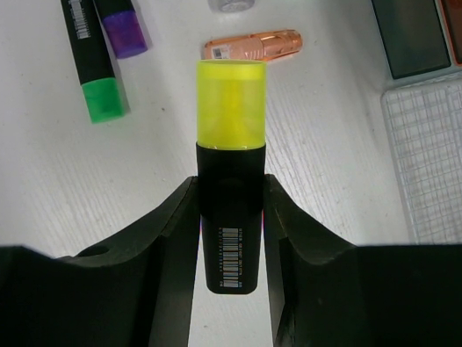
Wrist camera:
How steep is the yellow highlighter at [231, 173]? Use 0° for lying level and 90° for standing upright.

17°

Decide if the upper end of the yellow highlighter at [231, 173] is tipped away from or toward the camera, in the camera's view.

toward

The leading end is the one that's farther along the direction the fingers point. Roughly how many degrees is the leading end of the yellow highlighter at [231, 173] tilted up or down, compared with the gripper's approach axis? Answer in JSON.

{"direction": "up", "degrees": 59}

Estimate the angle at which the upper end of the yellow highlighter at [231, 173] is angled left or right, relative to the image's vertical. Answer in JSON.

{"direction": "left", "degrees": 1}

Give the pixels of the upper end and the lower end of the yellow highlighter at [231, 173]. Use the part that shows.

[230, 60] and [232, 294]

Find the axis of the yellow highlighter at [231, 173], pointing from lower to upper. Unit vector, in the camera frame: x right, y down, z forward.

x=-0.01, y=-0.91, z=-0.42

